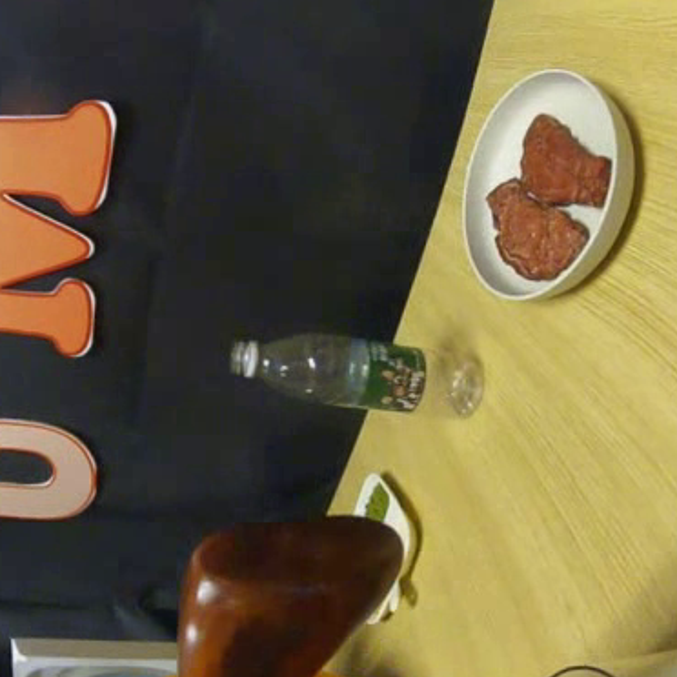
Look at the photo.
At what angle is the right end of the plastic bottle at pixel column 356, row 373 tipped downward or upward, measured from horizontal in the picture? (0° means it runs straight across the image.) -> 7 degrees down
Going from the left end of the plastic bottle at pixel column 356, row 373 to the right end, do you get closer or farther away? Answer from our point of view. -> farther away
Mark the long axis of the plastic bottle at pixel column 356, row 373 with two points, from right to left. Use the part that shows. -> column 482, row 389 and column 230, row 359
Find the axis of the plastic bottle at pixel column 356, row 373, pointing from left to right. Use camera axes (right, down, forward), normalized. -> (0.98, 0.14, 0.17)
